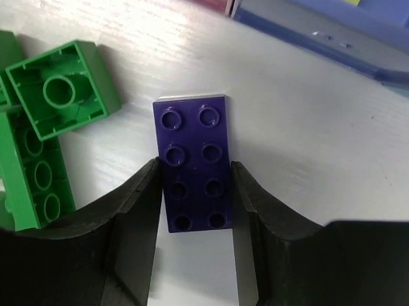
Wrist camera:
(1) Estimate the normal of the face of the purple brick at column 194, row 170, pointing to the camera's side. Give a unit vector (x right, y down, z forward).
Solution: [0.01, 0.25, -0.97]
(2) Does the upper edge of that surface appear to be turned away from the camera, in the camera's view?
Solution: No.
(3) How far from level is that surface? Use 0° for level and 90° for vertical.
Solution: 4 deg.
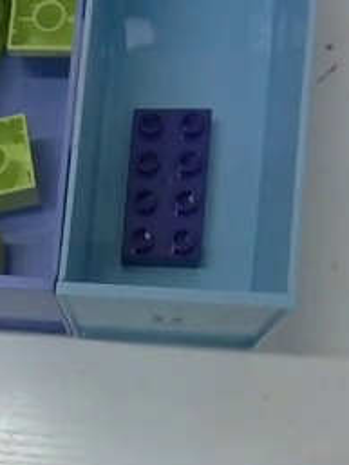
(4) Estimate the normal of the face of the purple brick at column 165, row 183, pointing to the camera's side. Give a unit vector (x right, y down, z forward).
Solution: [0.06, -0.31, -0.95]
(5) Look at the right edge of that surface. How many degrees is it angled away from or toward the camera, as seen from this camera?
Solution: 3 deg away.
